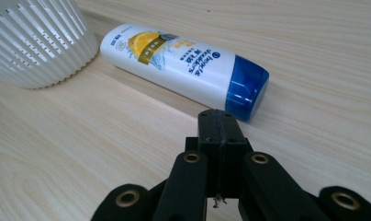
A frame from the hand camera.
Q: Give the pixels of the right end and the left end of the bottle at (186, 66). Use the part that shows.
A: (262, 96) and (103, 34)
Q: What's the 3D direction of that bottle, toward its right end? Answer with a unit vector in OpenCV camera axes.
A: (0.82, 0.40, -0.40)
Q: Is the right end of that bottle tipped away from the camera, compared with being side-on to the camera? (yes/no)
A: no
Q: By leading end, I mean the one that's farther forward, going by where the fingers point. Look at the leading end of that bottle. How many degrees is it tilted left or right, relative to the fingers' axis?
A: left by 61°
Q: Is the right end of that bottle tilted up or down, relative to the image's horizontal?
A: down
